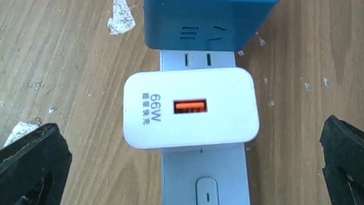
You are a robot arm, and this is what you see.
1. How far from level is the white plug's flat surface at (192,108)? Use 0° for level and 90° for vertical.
4 deg
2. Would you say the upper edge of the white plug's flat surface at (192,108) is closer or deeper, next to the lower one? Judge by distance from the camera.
deeper
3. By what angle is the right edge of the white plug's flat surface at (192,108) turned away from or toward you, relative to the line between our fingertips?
away by 3 deg
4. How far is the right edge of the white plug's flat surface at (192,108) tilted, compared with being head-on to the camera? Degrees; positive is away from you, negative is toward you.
3
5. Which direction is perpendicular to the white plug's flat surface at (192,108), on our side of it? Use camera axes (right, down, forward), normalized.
(0.02, -0.18, -0.98)
